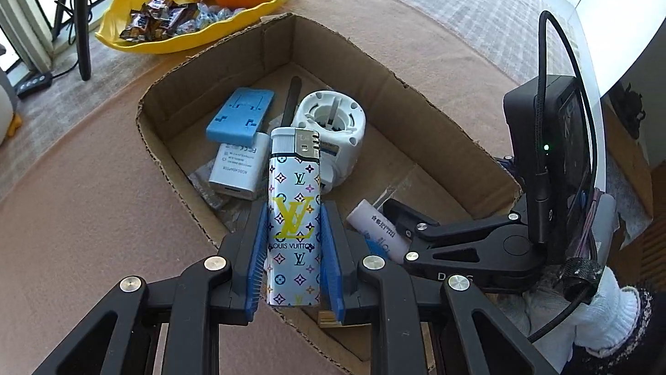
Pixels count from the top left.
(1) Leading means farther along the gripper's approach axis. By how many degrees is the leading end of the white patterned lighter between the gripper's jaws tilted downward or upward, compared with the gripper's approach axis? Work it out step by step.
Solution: Ends: upper (295,127); lower (293,307)
Axis, lower to upper (right, down, forward): x=-0.03, y=-0.98, z=0.22
Fingers: x=-0.14, y=-0.43, z=0.89
Result: Upward by 52°.
